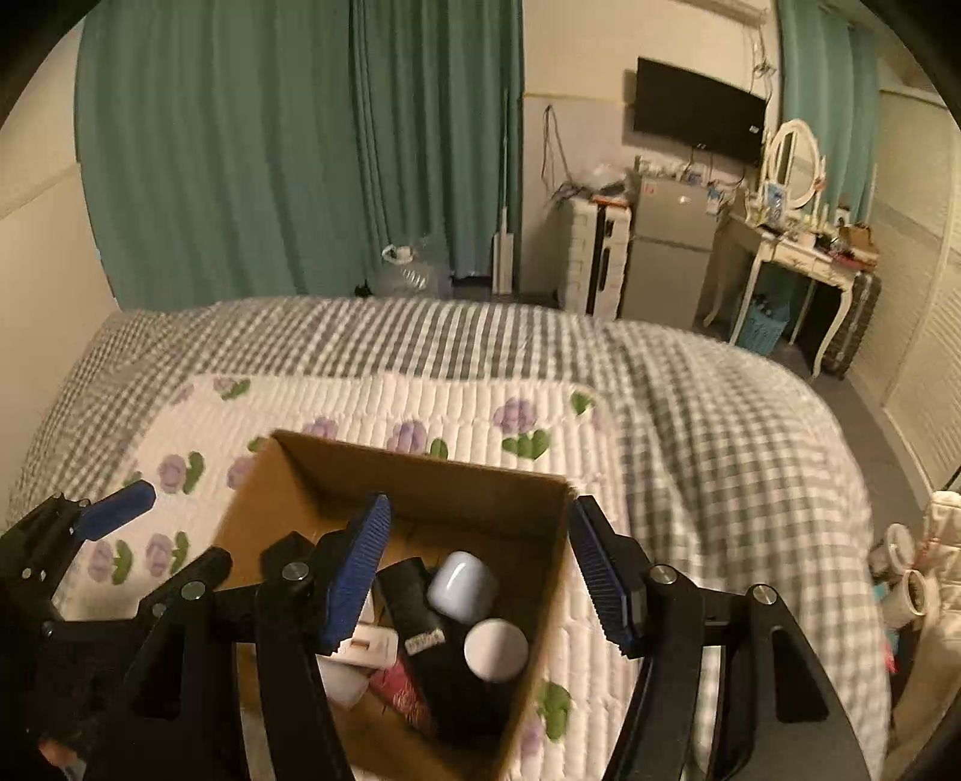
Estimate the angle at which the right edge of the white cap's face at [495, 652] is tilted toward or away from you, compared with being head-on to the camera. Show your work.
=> Normal (right, down, forward): x=-0.11, y=-0.61, z=-0.79
Result: 4° toward
